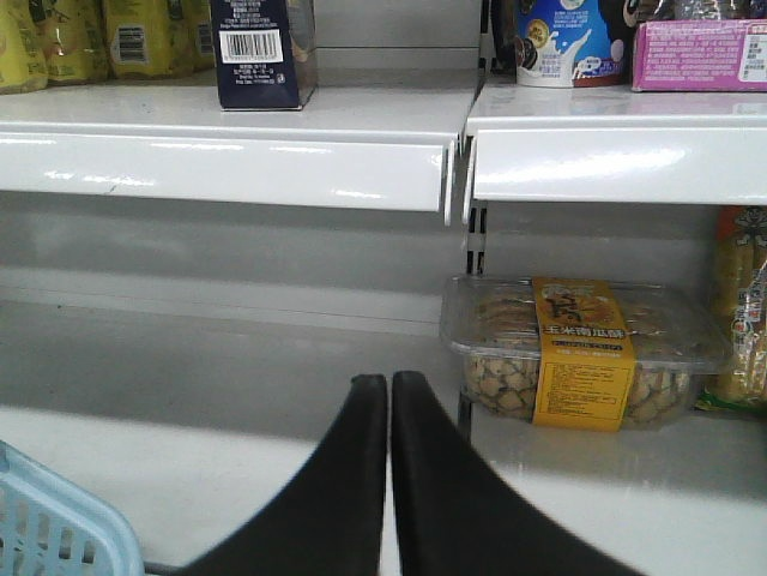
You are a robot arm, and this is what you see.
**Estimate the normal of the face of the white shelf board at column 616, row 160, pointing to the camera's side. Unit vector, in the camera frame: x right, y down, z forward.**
[-0.18, 0.08, -0.98]

